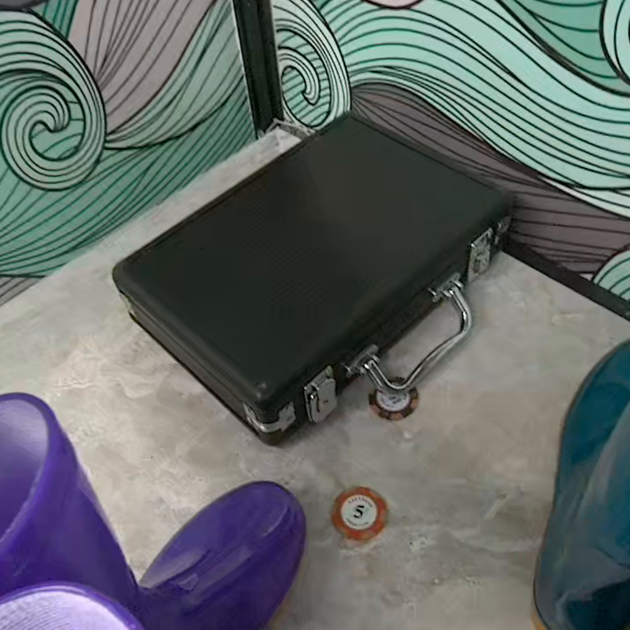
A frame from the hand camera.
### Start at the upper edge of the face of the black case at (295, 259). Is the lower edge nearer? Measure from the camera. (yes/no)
yes

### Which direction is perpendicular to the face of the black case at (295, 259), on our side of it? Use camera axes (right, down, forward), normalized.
x=-0.05, y=-0.70, z=-0.71

